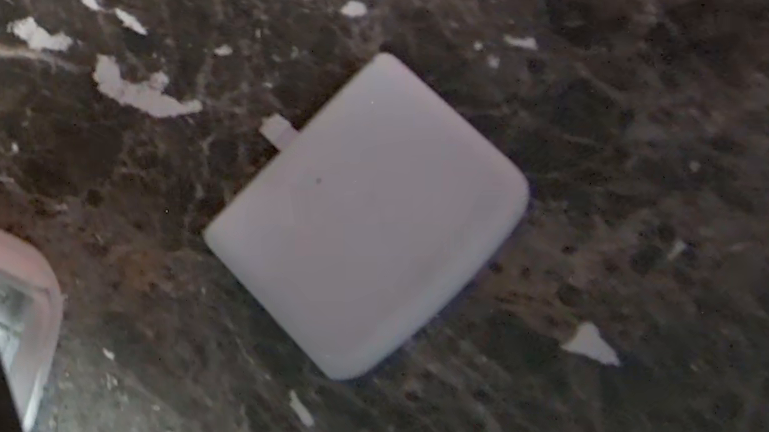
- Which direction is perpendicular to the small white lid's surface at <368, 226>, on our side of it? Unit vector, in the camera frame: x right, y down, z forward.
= [0.38, 0.17, -0.91]
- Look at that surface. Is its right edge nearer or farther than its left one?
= Farther
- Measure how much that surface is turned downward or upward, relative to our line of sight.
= Downward by 11 degrees
